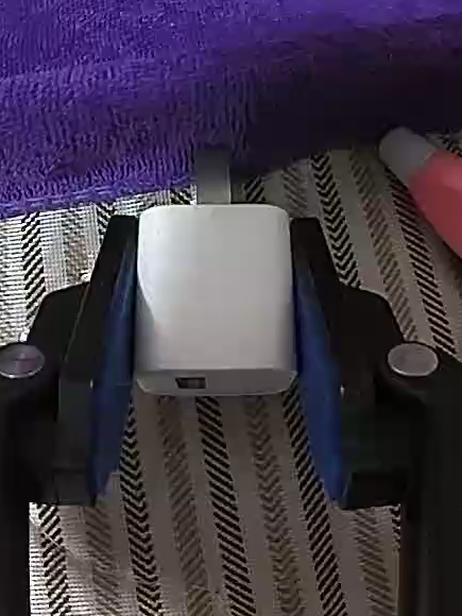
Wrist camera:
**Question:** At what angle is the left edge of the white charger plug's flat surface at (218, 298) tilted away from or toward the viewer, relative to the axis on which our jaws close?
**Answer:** Away from the viewer by 1°.

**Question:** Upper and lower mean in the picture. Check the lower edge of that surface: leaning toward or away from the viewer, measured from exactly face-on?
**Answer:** Toward the viewer.

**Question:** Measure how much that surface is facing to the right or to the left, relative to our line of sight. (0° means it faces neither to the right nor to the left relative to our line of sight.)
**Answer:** 0°.

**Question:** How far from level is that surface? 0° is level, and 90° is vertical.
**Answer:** 4°.

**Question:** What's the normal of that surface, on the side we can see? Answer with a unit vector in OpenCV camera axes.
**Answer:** (0.02, -0.17, -0.98)

